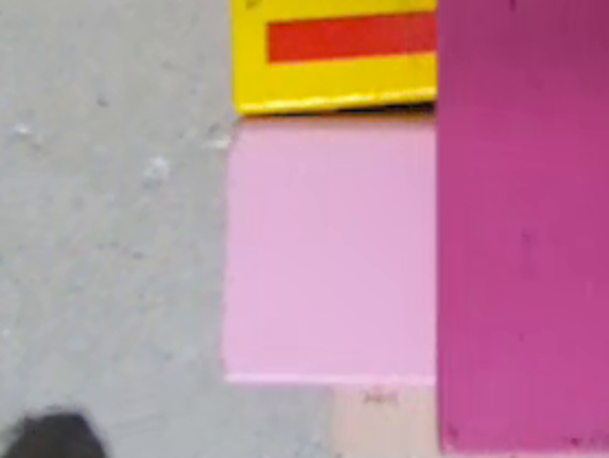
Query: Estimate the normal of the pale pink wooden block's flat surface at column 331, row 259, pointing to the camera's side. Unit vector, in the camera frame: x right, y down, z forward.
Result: [-0.31, 0.15, -0.94]
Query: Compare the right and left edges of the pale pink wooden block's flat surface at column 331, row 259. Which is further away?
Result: left
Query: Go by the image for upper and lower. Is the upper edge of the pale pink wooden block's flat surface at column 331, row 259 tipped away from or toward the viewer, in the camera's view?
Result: toward
